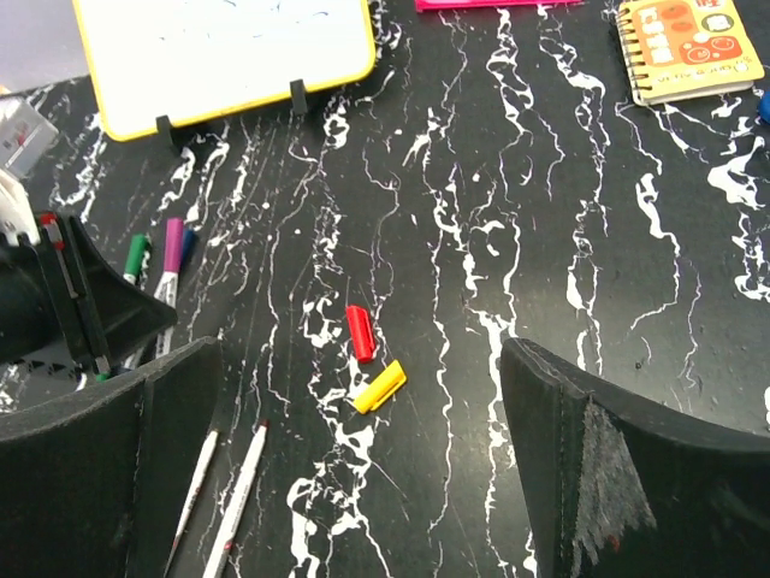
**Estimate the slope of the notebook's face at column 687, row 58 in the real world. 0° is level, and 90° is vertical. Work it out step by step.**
Normal (right, down, forward): (-0.27, -0.40, -0.88)
Up: (-0.29, -0.41, -0.86)
Result: 1°

